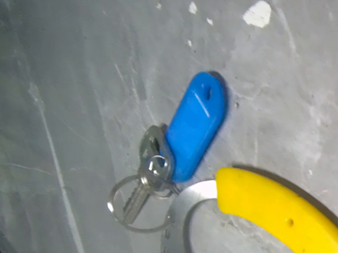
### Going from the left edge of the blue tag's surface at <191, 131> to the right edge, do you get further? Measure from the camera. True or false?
false

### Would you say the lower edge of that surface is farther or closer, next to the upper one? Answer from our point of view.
closer

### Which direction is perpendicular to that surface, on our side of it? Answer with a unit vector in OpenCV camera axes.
x=-0.88, y=-0.07, z=-0.47

